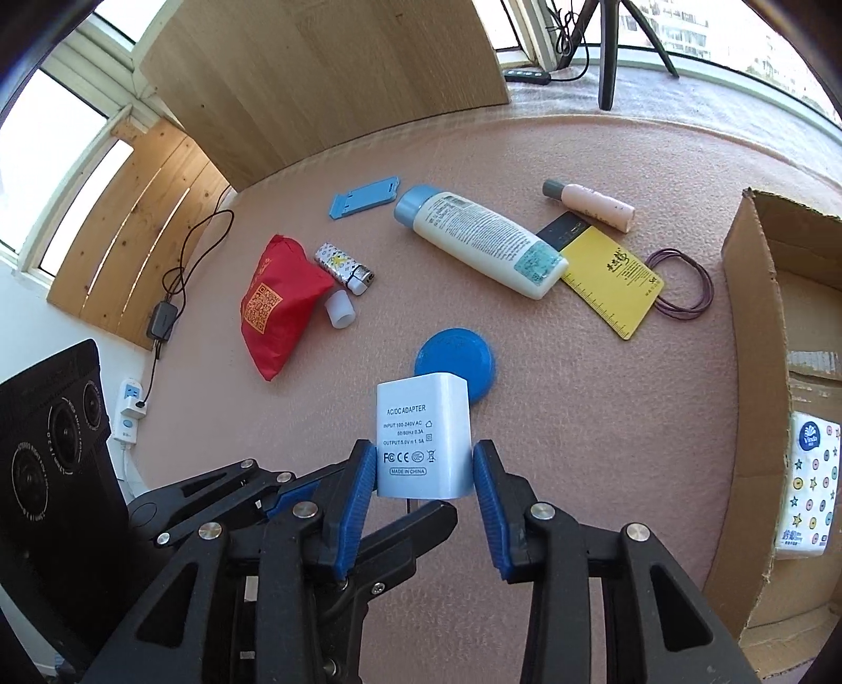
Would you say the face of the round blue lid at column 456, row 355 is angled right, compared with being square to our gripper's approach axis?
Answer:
no
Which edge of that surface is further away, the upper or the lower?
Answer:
the upper edge
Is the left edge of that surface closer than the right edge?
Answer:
no
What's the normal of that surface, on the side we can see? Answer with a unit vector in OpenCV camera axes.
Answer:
[-0.41, -0.37, -0.83]
